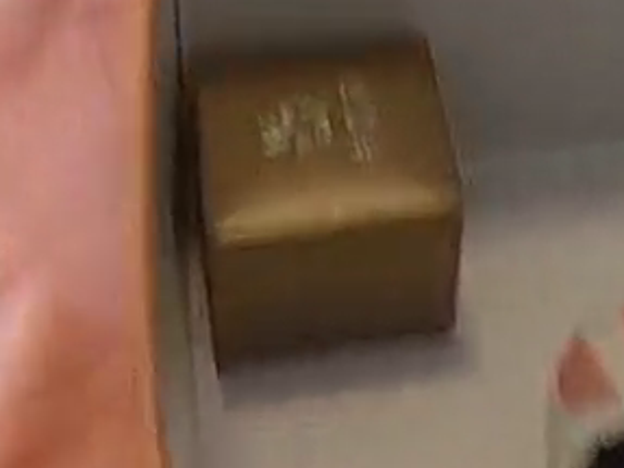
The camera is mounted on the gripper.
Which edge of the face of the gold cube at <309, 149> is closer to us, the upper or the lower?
the lower edge
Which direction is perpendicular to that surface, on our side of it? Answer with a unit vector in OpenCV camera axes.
[0.02, -0.65, -0.76]
